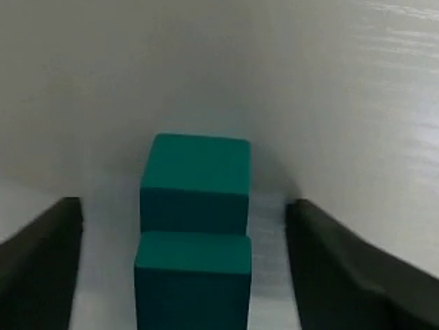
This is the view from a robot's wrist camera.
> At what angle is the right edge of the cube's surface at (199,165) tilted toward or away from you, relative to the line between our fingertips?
away from me by 2°
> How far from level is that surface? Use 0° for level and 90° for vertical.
90°
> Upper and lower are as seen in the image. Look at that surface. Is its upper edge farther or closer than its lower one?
farther
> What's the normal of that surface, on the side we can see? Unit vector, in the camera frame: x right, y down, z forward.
x=0.06, y=-0.85, z=-0.52
